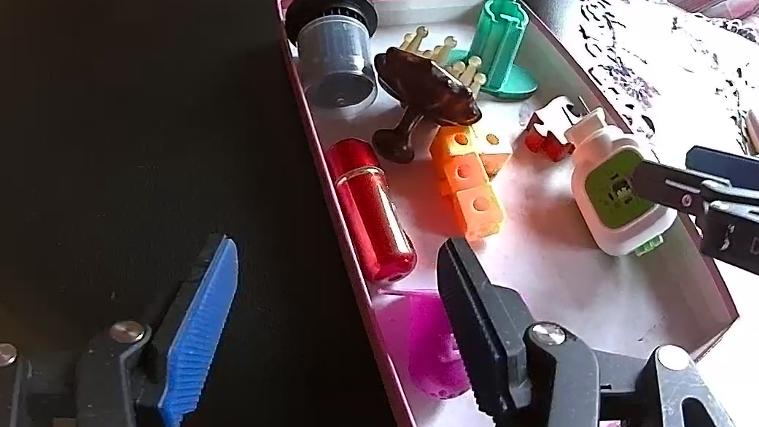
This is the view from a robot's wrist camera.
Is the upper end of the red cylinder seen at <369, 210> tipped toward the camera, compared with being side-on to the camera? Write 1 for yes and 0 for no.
0
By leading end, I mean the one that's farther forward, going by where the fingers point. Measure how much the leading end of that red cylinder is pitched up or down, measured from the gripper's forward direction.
up by 37°
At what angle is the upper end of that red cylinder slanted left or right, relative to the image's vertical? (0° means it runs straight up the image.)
left by 18°
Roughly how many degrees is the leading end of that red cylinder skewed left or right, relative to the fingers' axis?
left by 17°
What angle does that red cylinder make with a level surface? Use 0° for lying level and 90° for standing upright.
3°
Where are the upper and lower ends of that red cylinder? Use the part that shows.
<346, 138> and <392, 281>
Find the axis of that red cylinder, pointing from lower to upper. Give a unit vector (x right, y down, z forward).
x=-0.29, y=-0.87, z=0.40
